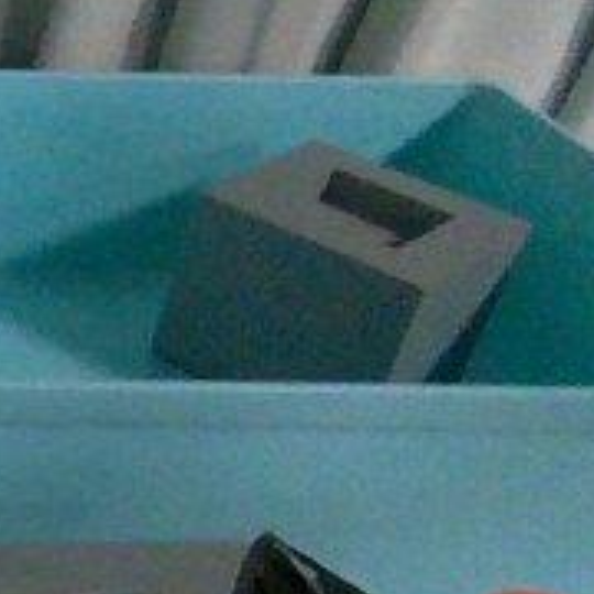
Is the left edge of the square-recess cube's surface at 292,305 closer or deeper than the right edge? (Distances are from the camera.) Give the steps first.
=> Normal (right, down, forward): x=-0.52, y=0.26, z=-0.81
Result: deeper
